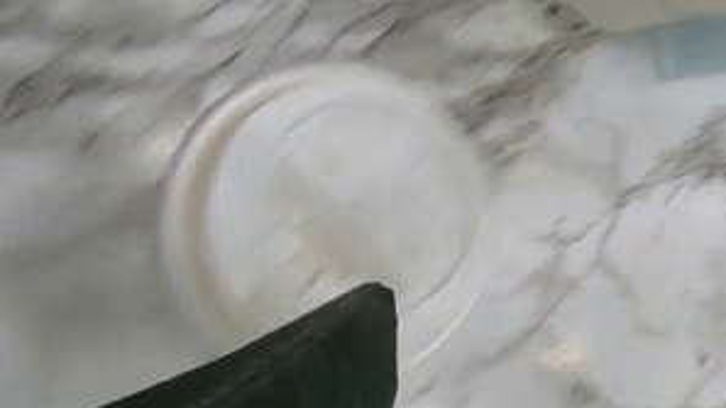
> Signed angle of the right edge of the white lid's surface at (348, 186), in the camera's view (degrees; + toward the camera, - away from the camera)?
-18
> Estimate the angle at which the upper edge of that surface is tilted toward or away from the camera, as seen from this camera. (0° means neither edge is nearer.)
6° away from the camera.
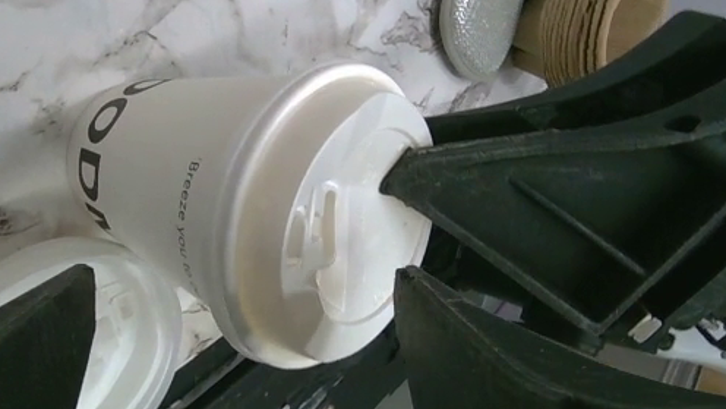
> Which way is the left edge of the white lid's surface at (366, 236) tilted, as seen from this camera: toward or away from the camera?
Toward the camera.
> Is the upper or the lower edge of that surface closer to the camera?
The upper edge.
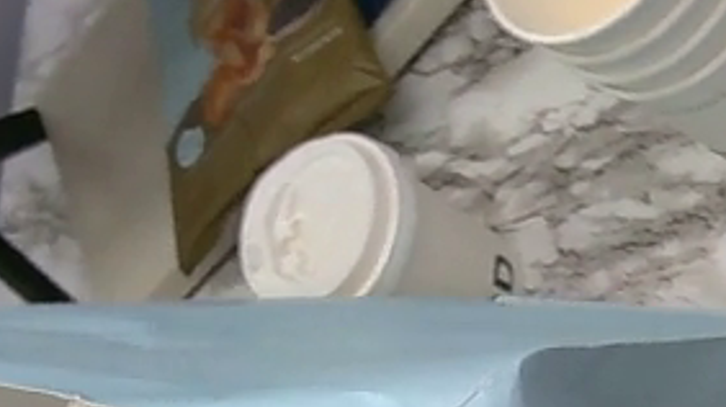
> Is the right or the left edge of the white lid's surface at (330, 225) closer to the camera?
The right edge.
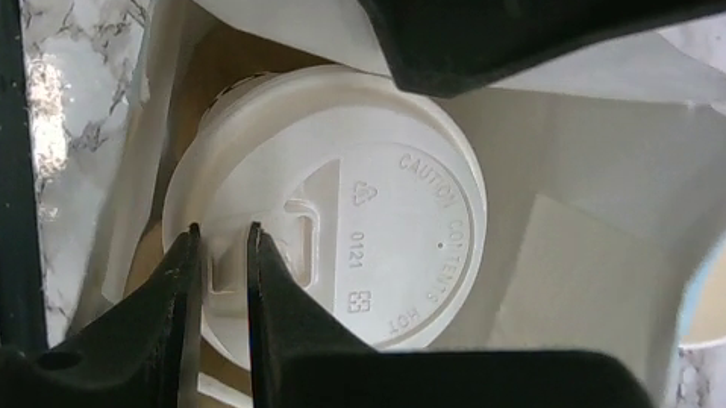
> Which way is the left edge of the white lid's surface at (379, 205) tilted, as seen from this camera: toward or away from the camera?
Toward the camera.
